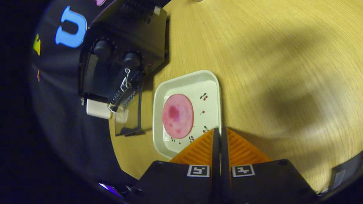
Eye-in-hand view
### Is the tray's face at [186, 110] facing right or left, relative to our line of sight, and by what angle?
43° left.

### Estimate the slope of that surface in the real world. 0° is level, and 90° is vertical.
4°.

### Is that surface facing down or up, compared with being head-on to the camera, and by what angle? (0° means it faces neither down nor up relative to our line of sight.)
6° up.

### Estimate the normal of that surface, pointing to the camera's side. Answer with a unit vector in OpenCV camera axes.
[-0.70, -0.13, -0.70]

